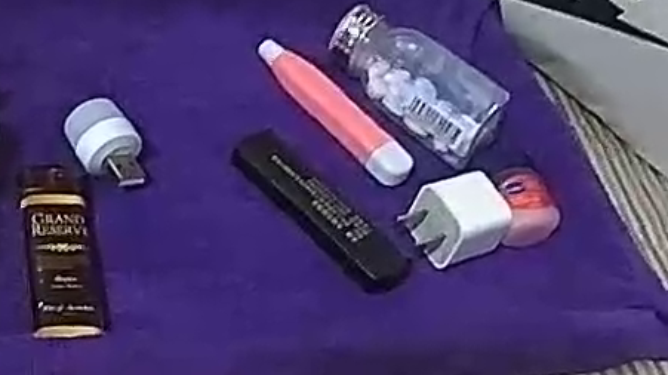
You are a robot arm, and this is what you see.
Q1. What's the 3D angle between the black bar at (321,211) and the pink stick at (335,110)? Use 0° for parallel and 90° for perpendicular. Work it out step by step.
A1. Ends: right (398,285); left (242,138)
Axis, left to right (right, down, forward): x=0.71, y=0.64, z=-0.30
Other ends: right (407,179); left (261,43)
Other axis, left to right: x=0.66, y=0.66, z=-0.37
Result: 5°.

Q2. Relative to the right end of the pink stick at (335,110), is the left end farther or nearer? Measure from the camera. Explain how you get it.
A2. Ends: left (261,43); right (407,179)
Axis, right to left (right, down, forward): x=-0.66, y=-0.66, z=0.37
Result: Farther.

